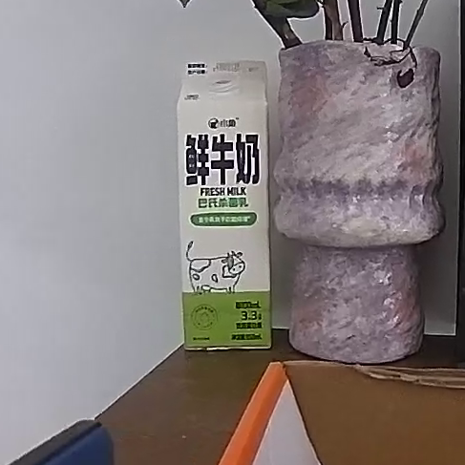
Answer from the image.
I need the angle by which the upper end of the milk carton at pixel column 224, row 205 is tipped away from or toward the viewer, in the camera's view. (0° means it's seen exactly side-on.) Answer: toward the viewer by 5 degrees
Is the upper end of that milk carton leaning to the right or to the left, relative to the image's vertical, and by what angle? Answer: to the left by 1 degree
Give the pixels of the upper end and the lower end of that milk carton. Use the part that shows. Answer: column 222, row 61 and column 229, row 349
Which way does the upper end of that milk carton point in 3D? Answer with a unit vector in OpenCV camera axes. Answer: x=-0.03, y=-0.99, z=-0.12
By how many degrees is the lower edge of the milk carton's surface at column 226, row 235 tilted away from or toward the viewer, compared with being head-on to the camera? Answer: away from the viewer by 8 degrees
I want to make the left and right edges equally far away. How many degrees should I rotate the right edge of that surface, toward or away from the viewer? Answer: turn it away from the viewer by 4 degrees
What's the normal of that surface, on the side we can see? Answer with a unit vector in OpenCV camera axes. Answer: x=-0.06, y=0.13, z=-0.99
